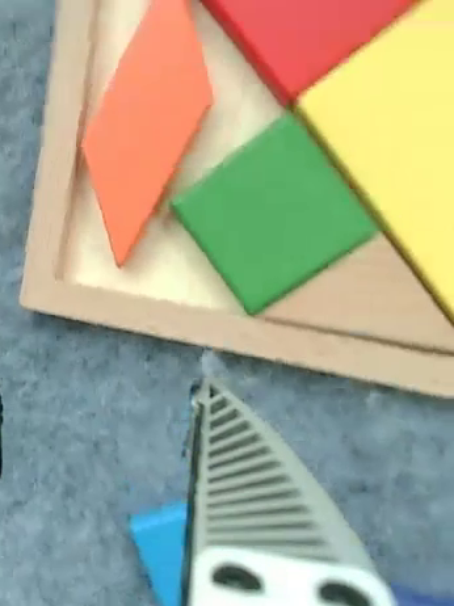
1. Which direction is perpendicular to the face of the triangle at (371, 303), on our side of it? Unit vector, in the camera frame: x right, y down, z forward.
[0.04, 0.07, -1.00]
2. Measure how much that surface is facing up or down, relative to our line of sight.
4 degrees down
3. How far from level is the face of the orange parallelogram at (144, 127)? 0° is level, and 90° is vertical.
2 degrees
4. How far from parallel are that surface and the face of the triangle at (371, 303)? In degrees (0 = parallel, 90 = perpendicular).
1 degree
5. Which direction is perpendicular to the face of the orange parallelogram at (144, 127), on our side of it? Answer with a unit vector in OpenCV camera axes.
[0.02, 0.07, -1.00]
